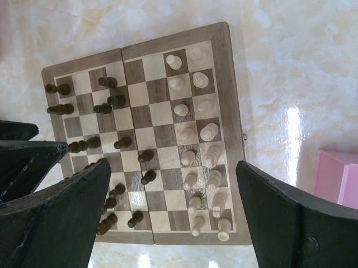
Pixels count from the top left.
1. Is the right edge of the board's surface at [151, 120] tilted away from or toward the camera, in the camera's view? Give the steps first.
Normal (right, down, forward): [-0.26, 0.13, -0.96]
Result: Toward
